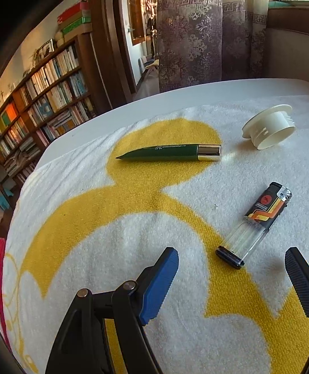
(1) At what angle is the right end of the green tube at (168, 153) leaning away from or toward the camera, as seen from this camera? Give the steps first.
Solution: Ends: right (220, 152); left (116, 157)
Axis, left to right (right, down, forward): x=0.89, y=0.02, z=-0.46
Result: 25 degrees toward
